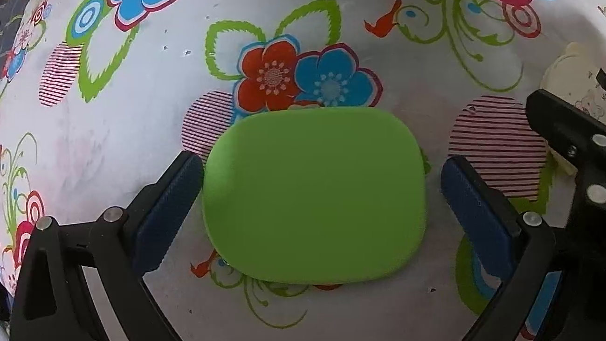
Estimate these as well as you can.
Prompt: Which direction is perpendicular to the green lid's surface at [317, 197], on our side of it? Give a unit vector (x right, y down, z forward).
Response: [-0.12, -0.13, -0.98]

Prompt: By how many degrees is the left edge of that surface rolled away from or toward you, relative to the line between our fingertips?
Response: away by 5 degrees

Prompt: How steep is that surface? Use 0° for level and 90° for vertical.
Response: 1 degree

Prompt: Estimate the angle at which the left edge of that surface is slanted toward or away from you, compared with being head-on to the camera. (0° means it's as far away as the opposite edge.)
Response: away by 4 degrees

